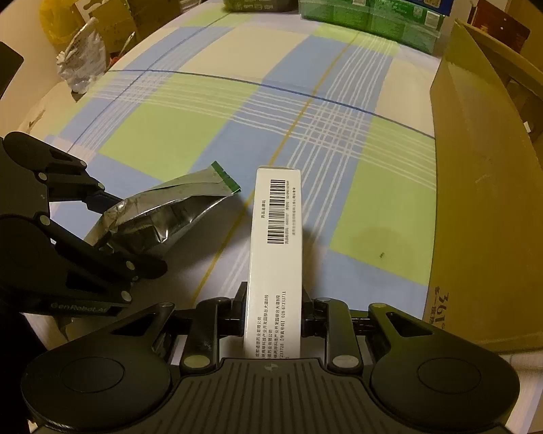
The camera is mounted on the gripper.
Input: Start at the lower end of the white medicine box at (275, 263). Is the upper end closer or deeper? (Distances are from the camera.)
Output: Deeper.
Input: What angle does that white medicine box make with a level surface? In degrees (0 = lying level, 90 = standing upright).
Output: 5 degrees.
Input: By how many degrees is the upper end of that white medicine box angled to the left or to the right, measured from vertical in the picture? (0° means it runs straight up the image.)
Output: To the right by 2 degrees.
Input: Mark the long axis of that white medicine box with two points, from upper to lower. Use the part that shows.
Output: (279, 167) and (271, 359)
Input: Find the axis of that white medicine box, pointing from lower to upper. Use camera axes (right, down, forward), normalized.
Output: (0.04, -0.87, 0.49)
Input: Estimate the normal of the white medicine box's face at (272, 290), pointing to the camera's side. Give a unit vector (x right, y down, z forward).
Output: (0.04, -0.50, -0.87)
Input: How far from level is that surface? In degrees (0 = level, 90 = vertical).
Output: 8 degrees.
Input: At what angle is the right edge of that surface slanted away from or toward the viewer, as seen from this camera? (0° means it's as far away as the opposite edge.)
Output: Away from the viewer by 3 degrees.
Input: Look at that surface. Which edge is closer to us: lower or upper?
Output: The lower edge.
